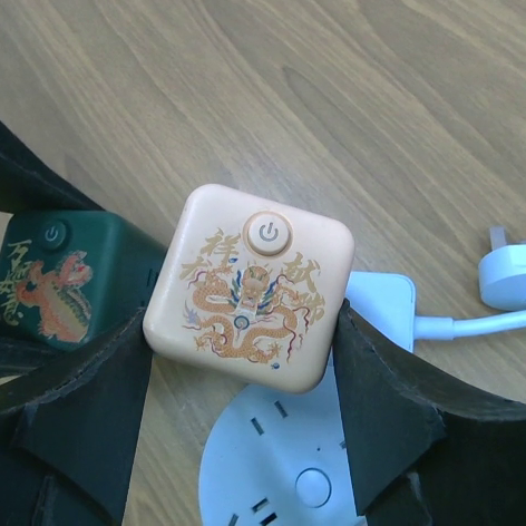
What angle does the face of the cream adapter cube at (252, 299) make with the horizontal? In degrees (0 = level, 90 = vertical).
16 deg
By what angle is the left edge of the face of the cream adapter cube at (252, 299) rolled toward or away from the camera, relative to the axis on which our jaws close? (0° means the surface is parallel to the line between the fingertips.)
2 deg toward
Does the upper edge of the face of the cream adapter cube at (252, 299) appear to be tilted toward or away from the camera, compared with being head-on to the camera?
away
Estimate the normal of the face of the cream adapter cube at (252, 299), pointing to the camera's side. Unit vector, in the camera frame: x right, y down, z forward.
(0.03, -0.24, -0.97)
